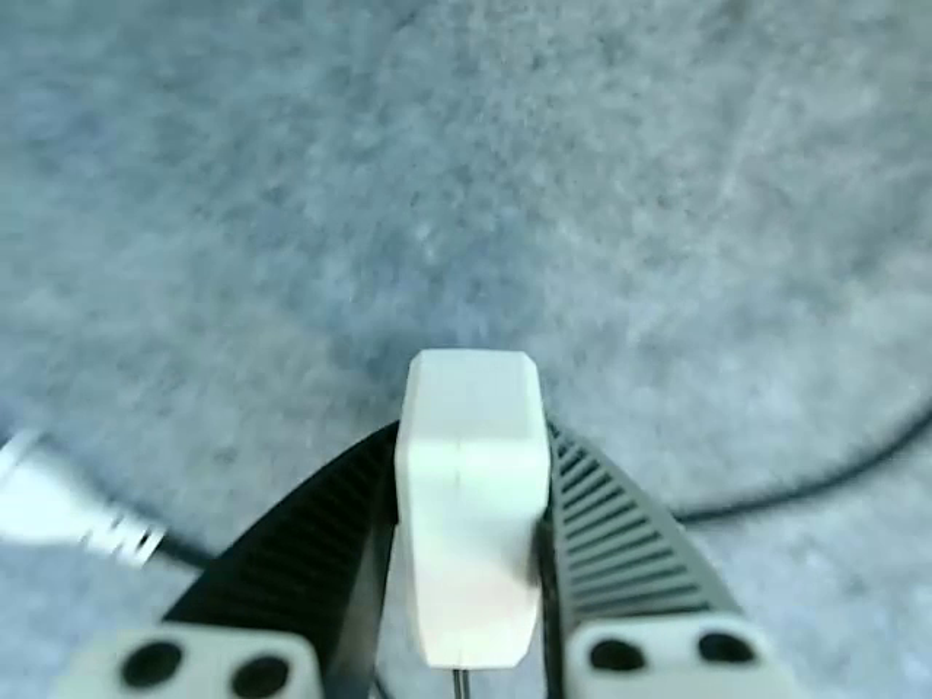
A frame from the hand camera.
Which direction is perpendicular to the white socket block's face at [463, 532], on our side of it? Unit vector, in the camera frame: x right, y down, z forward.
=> x=-0.04, y=0.50, z=-0.87
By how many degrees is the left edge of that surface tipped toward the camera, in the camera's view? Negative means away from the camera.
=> -4
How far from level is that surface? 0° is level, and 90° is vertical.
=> 1°
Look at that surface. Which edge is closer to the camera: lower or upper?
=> The upper edge
